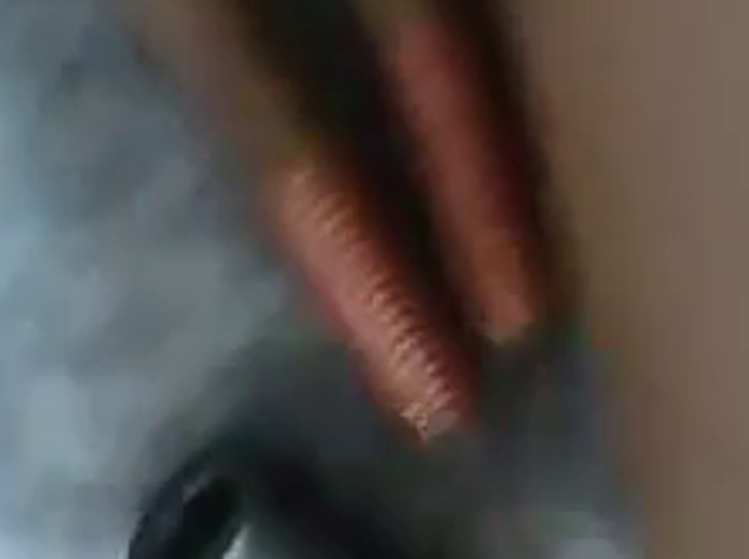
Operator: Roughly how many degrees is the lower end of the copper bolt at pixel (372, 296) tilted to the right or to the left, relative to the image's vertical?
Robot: Right by 31°.
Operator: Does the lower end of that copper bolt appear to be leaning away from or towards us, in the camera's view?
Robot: Away.
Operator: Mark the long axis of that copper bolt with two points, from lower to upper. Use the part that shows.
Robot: (453, 428) and (292, 165)
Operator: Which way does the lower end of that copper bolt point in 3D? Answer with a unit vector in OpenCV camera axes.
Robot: x=0.47, y=0.78, z=0.42
